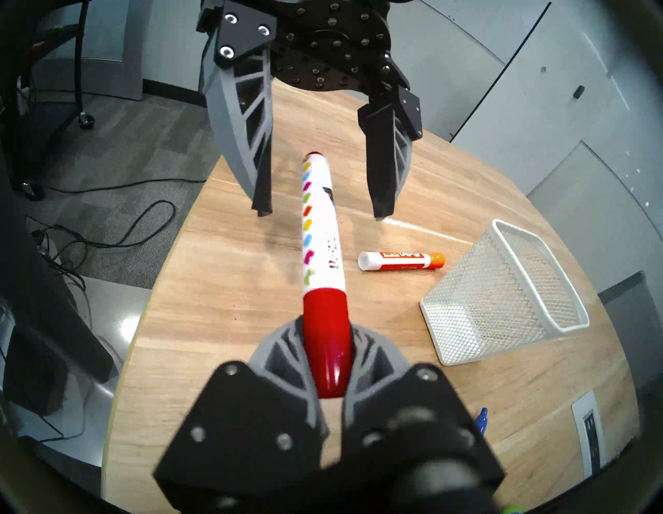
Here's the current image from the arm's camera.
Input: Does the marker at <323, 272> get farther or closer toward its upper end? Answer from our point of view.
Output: Farther.
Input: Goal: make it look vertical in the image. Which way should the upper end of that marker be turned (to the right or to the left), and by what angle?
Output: Turn it 3° to the right.
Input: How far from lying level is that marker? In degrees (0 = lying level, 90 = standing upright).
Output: 2°.
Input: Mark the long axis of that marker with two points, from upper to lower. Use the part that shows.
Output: <316, 152> and <331, 397>
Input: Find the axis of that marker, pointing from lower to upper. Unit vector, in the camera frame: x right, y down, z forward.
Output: (-0.07, -0.82, 0.58)
